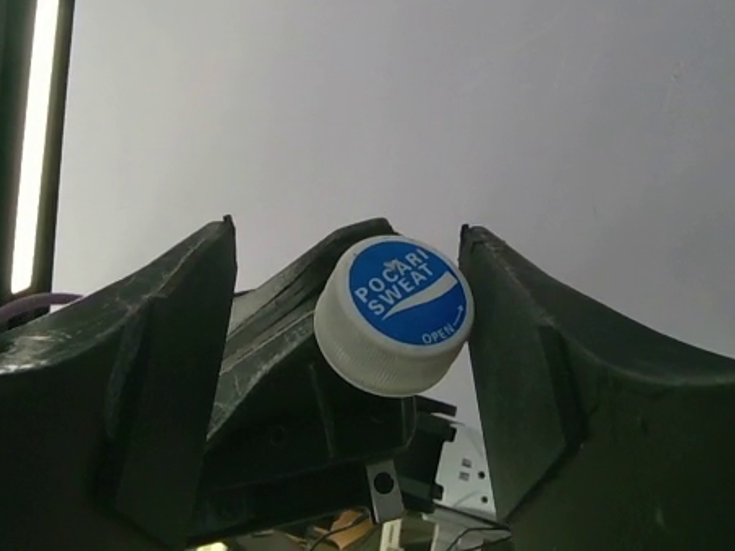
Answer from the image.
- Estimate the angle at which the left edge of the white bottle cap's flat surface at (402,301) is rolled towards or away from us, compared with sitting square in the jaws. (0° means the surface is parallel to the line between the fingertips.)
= 7 deg towards us
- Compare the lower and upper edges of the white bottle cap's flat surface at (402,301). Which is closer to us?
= The lower edge
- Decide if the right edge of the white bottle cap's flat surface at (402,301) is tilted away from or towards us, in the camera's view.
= Away from us
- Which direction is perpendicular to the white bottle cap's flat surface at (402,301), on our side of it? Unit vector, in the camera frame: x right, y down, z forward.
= x=0.15, y=-0.64, z=-0.75
